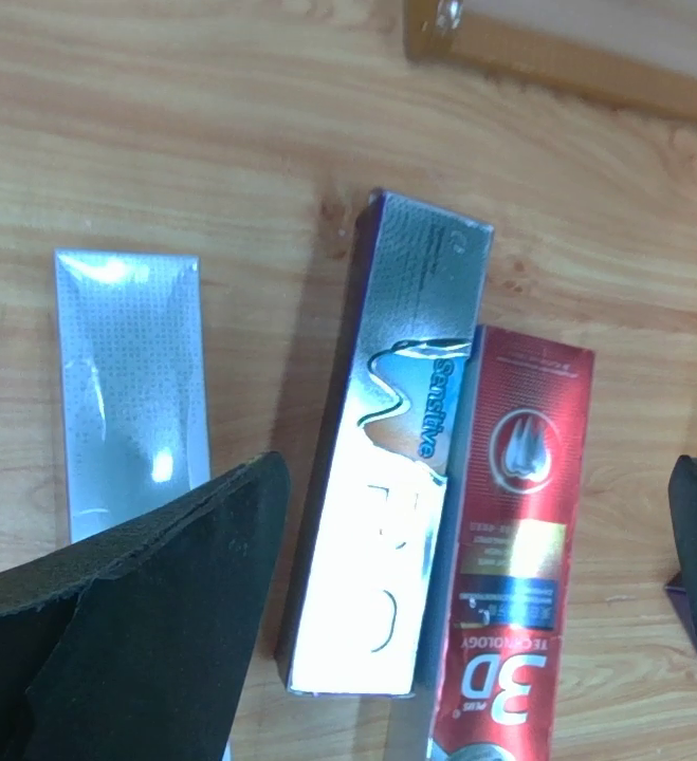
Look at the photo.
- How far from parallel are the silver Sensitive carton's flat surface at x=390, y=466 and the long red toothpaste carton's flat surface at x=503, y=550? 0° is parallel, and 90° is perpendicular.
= 1°
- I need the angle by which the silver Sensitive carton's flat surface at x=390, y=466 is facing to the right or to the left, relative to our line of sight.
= right by 19°
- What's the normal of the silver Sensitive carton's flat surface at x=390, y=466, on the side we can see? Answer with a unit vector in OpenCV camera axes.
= [0.27, -0.08, -0.96]
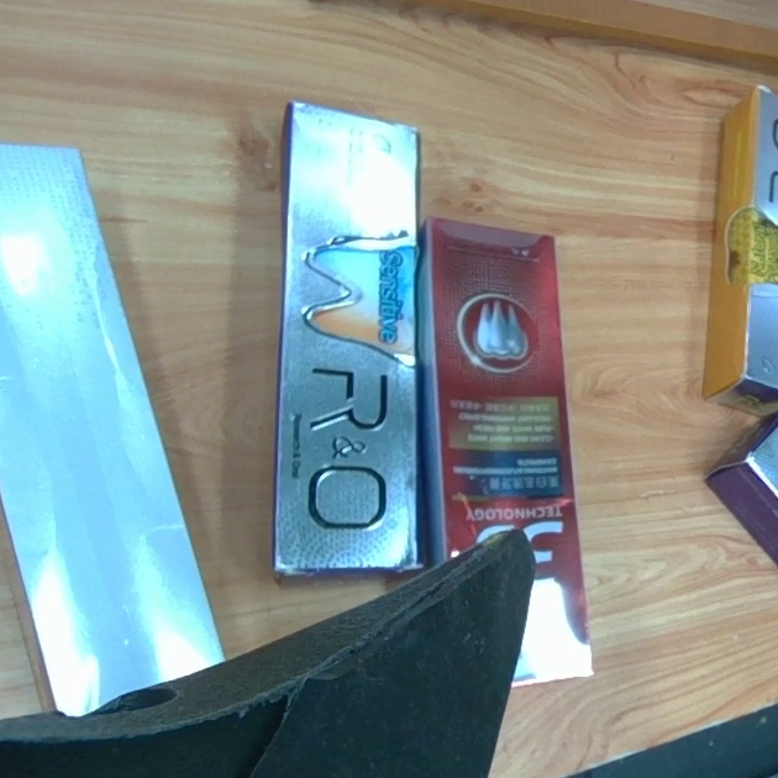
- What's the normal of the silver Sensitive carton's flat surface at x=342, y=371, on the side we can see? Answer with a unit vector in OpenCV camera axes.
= [0.19, -0.31, -0.93]
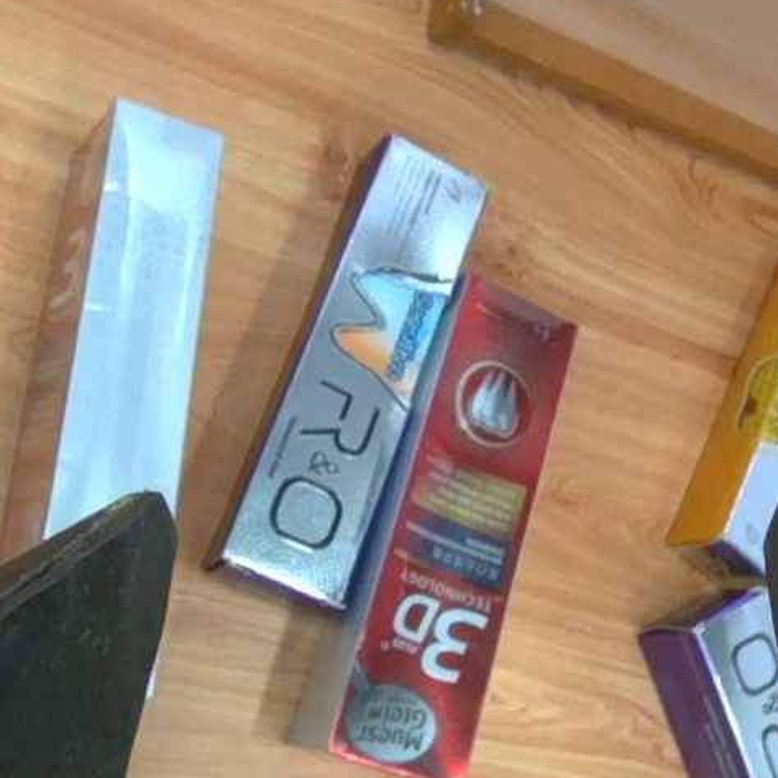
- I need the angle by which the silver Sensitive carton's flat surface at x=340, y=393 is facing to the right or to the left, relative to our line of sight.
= right by 22°
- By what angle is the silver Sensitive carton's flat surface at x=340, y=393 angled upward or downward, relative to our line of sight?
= up by 14°
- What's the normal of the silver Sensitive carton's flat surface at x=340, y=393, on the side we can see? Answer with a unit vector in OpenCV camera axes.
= [0.41, -0.22, -0.89]
